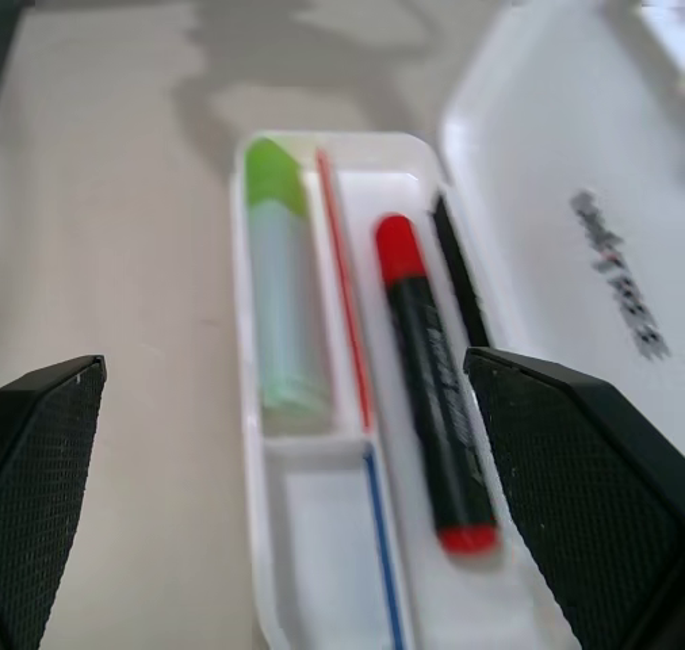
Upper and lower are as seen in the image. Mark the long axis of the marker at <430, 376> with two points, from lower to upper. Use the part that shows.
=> <474, 554> and <389, 215>
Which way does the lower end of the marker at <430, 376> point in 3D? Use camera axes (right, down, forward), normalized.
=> [0.15, 0.88, -0.45]
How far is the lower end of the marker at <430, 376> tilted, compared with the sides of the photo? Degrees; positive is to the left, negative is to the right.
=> -14
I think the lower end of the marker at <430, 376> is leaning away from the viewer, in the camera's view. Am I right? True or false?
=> False.
